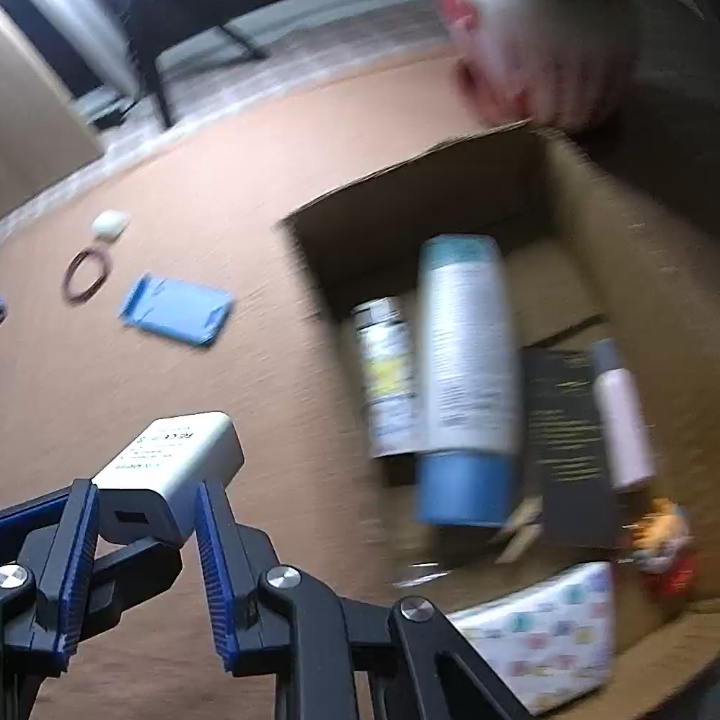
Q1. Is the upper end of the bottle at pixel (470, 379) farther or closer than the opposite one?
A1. farther

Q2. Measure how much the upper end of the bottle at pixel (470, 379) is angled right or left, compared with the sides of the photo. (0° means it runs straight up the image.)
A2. 2° left

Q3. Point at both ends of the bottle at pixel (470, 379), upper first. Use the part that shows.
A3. (453, 234) and (464, 525)

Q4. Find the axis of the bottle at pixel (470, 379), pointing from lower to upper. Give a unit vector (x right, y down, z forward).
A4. (0.05, -0.91, 0.42)

